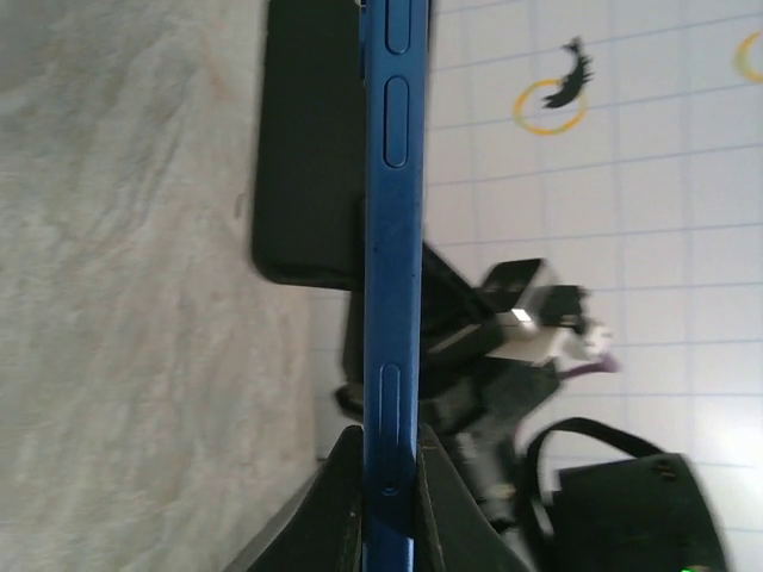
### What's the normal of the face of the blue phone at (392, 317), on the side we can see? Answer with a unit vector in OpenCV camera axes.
[0.07, 0.10, -0.99]

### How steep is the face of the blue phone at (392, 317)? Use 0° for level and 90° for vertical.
72 deg.

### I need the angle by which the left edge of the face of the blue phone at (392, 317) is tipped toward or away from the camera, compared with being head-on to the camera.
Toward the camera by 6 deg.

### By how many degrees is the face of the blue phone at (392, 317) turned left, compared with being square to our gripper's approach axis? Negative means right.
-5

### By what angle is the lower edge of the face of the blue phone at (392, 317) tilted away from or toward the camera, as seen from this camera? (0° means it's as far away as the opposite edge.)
Away from the camera by 10 deg.

